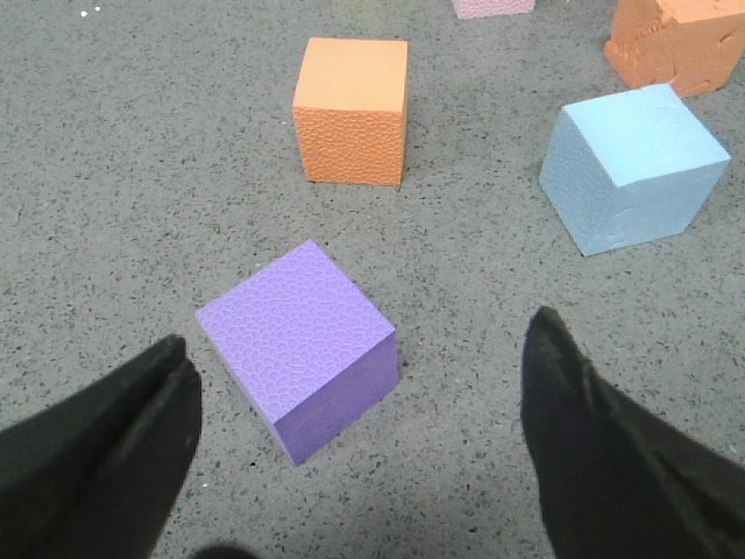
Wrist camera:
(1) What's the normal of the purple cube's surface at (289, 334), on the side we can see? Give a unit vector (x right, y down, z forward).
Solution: (-0.03, -0.53, -0.85)
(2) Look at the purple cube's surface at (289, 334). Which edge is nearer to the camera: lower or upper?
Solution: the lower edge
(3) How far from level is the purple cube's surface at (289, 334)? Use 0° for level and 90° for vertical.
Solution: 1 deg
